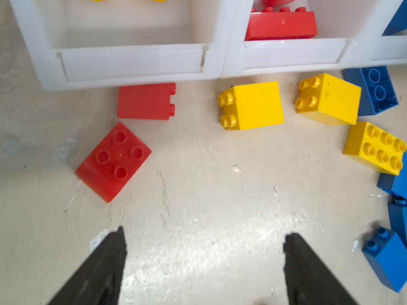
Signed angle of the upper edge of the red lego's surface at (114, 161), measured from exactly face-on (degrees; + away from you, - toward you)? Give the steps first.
Normal (right, down, forward): (0.28, 0.14, -0.95)
Result: -10
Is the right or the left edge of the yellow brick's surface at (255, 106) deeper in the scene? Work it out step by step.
Normal (right, down, forward): (0.19, 0.06, -0.98)
Result: Right
